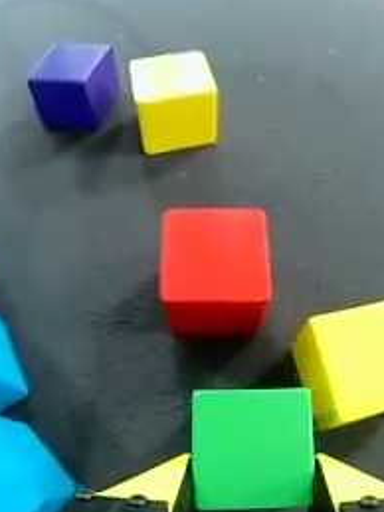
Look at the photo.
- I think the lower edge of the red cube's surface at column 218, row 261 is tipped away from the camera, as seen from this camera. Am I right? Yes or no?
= No.
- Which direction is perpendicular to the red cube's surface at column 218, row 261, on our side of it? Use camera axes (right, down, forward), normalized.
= (-0.04, -0.46, -0.89)
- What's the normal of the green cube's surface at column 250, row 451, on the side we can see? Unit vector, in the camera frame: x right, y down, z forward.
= (-0.12, -0.46, -0.88)
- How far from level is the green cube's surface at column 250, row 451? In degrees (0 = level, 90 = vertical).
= 4°.
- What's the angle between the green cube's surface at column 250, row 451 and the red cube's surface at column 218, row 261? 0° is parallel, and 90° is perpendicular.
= 4°.
